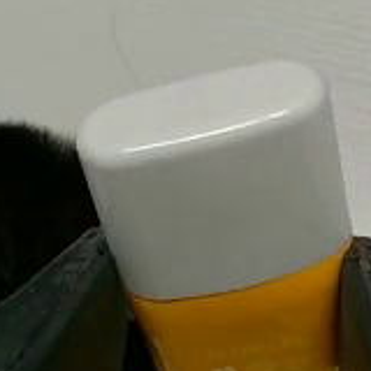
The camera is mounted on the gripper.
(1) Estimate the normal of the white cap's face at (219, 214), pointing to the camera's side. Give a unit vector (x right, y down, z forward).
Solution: [0.02, 0.47, -0.88]
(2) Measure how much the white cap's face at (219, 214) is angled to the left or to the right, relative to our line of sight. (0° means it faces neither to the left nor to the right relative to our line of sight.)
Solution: right by 4 degrees
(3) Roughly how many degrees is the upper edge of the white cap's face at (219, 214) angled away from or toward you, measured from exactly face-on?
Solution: toward by 30 degrees
